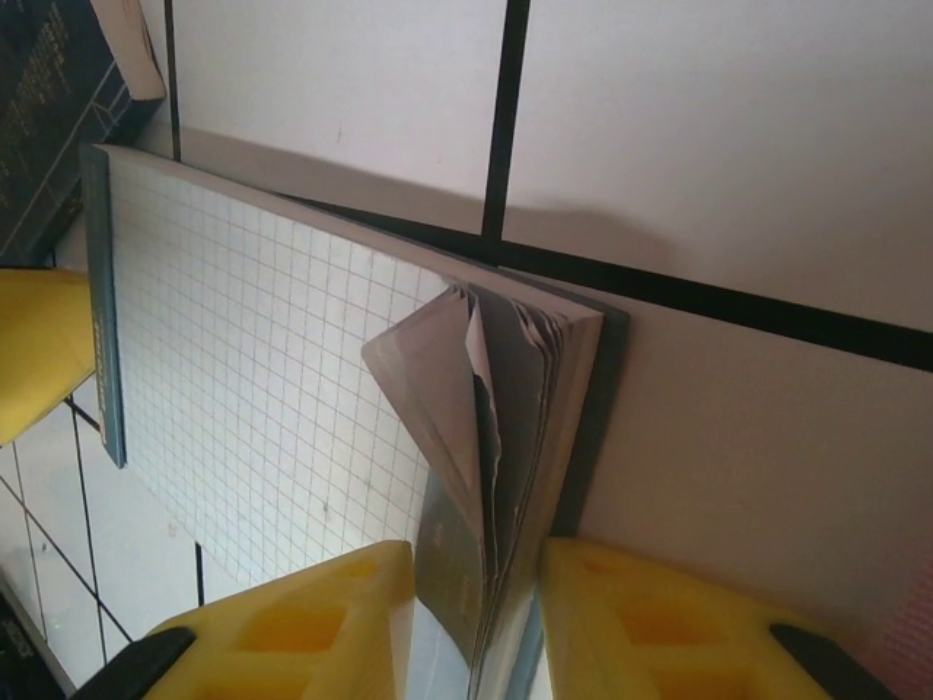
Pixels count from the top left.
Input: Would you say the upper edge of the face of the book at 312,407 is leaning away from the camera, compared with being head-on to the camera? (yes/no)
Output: no
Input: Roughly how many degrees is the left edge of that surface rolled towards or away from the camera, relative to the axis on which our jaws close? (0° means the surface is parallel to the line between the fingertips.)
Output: 38° away from the camera
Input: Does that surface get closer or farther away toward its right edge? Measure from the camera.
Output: closer
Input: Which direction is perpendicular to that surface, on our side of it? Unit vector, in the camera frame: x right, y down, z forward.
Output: (-0.62, 0.17, -0.76)
